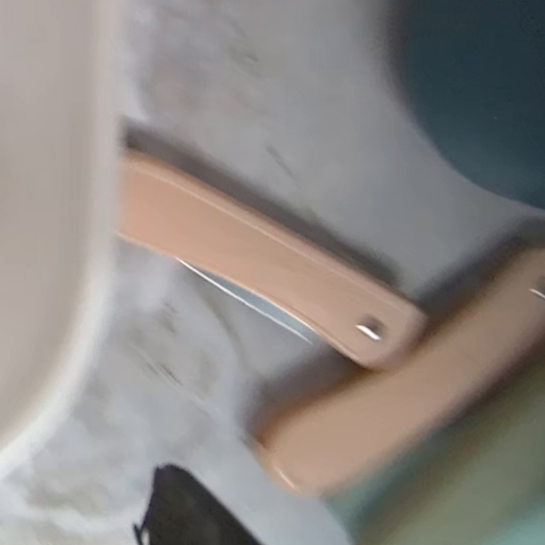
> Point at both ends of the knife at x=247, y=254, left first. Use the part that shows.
x=113, y=178 and x=411, y=347
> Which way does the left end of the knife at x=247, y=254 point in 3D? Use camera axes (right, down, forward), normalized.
(-0.73, -0.41, -0.55)
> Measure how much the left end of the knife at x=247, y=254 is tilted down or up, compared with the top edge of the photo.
30° up.
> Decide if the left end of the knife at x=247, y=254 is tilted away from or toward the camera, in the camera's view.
Toward the camera.
